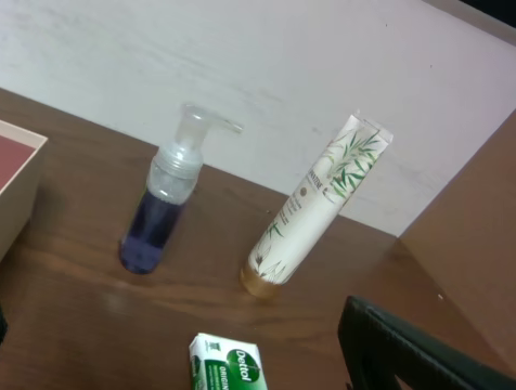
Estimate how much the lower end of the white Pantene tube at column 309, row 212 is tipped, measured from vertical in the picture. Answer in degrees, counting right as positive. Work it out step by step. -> Ends: lower column 252, row 293; upper column 370, row 122
Result: -35
